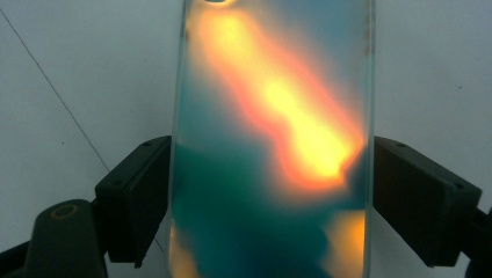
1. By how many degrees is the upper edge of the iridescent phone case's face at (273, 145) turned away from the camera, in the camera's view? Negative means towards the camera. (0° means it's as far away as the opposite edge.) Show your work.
Normal (right, down, forward): [0.00, -0.08, -1.00]
Result: 3
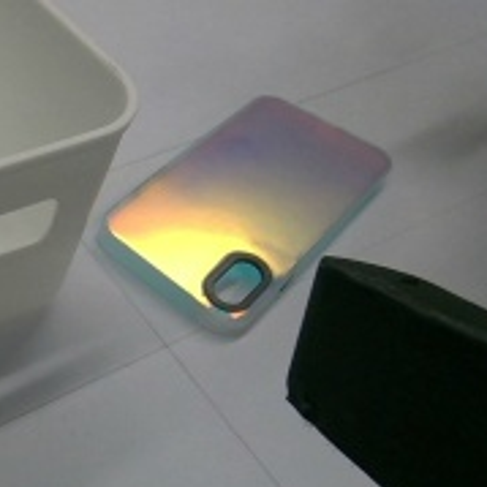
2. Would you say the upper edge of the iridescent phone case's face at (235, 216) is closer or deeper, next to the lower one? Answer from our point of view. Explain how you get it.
Normal (right, down, forward): [0.36, -0.67, -0.64]
Result: Deeper.
